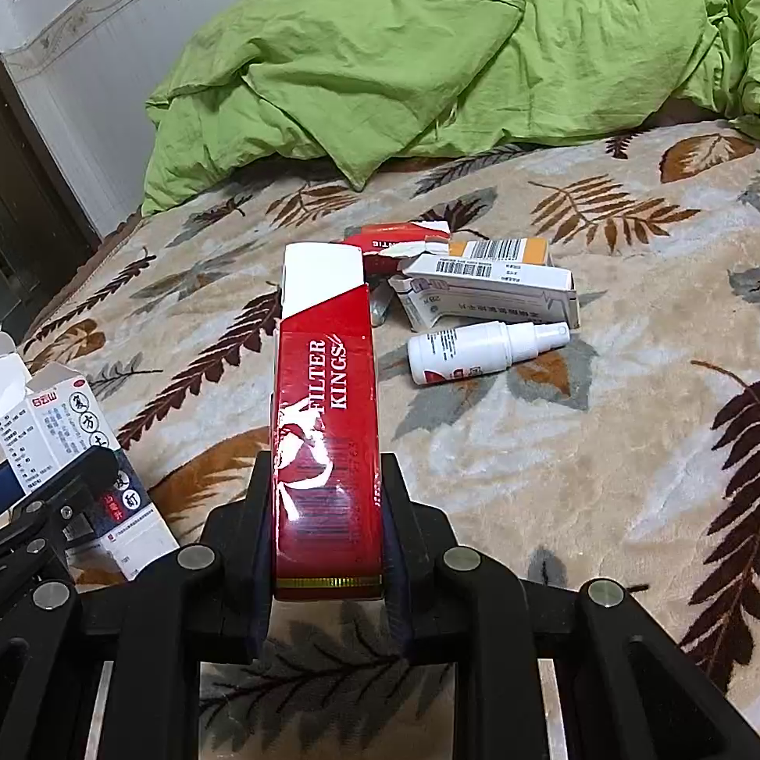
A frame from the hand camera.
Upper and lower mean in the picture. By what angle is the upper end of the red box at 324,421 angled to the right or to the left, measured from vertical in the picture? 1° right
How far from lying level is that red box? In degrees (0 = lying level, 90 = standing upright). 19°
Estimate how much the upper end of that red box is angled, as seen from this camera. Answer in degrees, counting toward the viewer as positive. -26
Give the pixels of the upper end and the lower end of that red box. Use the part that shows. 328,243 and 320,599
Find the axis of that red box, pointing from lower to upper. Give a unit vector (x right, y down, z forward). x=-0.04, y=-0.89, z=0.46
